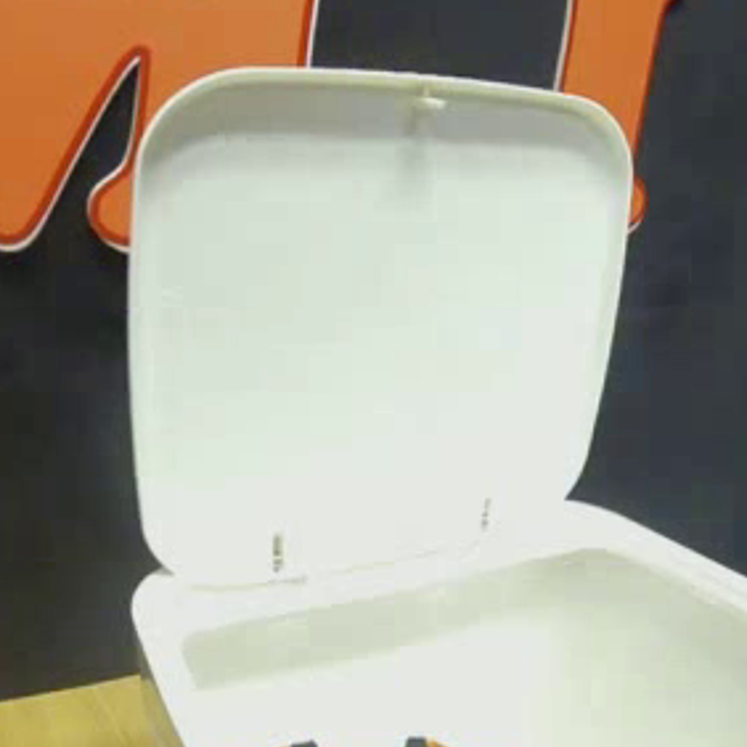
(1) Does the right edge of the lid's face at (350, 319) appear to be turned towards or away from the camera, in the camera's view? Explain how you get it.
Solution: Normal (right, down, forward): [0.38, 0.33, -0.87]
Result: away
